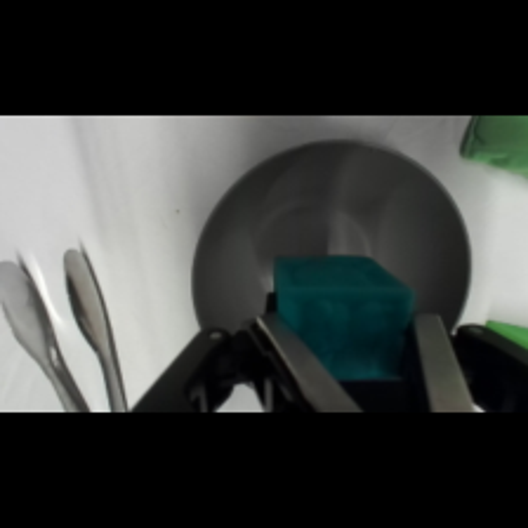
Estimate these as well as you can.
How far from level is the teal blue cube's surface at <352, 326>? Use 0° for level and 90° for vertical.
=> 4°
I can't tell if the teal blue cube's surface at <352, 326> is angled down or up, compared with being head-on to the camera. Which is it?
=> Down
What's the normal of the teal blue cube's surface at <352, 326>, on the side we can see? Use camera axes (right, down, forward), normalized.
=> x=-0.05, y=0.19, z=-0.98
